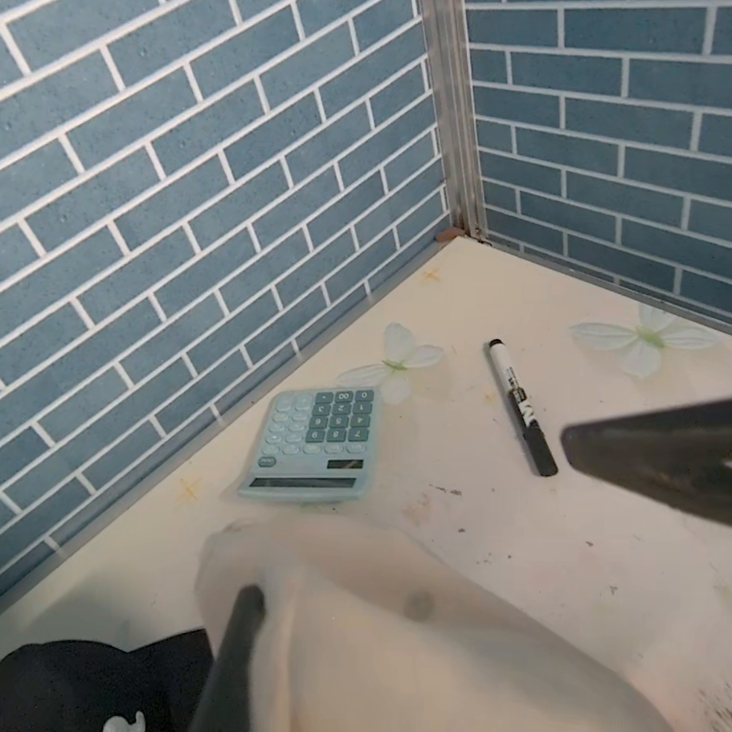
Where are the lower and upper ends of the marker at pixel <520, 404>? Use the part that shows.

<551, 475> and <492, 339>

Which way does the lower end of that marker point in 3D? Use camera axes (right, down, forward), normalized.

x=0.14, y=0.74, z=-0.66

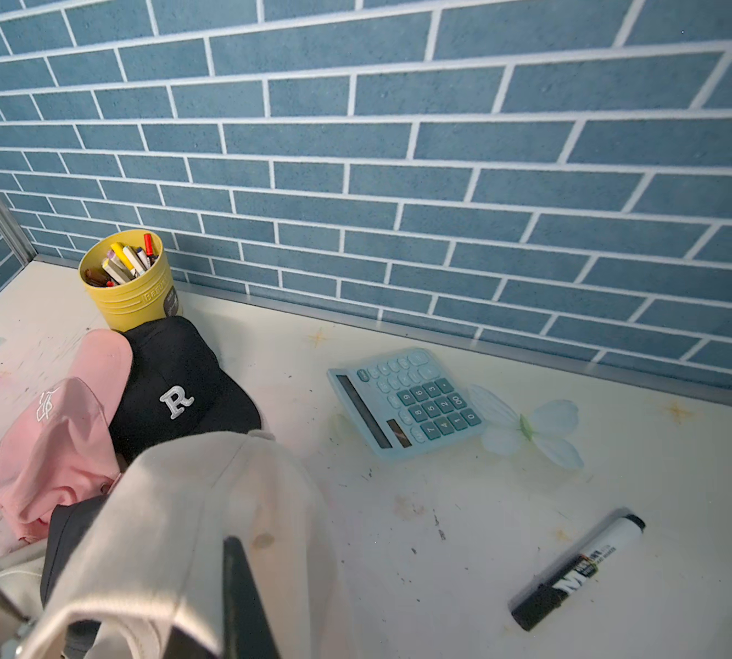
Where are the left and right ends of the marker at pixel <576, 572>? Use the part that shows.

<518, 623> and <637, 516>

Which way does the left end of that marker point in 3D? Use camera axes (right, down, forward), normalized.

x=-0.72, y=0.44, z=-0.53

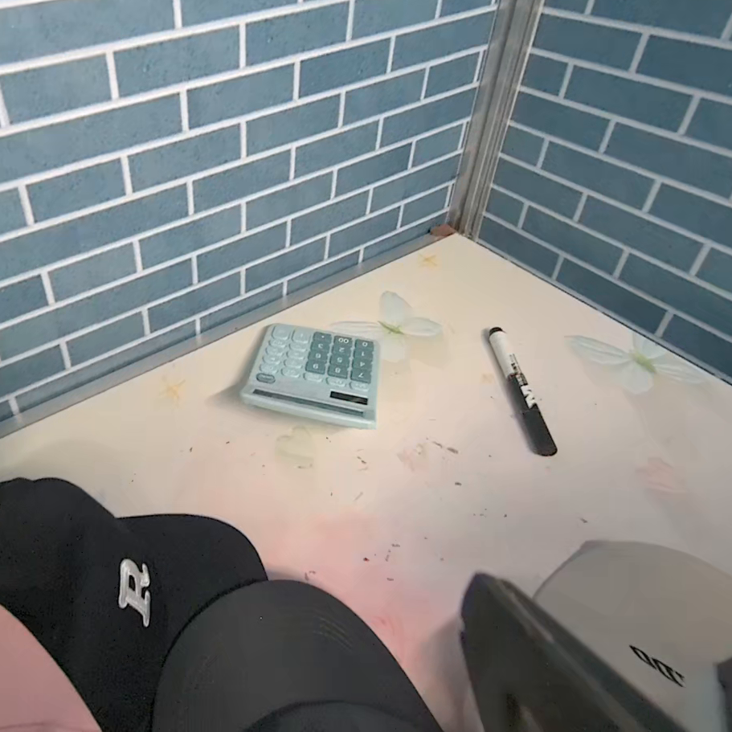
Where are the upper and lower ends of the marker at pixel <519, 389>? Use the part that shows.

<493, 327> and <548, 456>

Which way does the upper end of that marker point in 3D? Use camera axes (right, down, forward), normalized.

x=-0.13, y=-0.75, z=0.65

